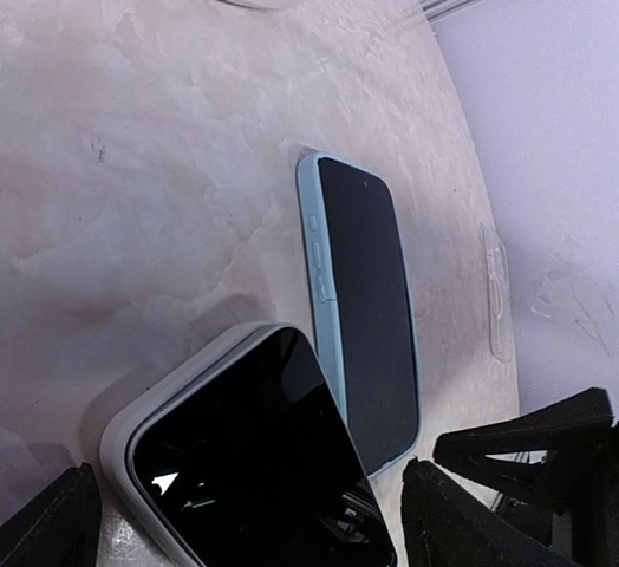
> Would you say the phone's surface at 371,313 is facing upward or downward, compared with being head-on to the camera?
up
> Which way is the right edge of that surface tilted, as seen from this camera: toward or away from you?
away
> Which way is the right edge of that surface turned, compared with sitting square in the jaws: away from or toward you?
away
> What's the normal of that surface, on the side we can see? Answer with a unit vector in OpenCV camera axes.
[0.78, -0.16, -0.61]
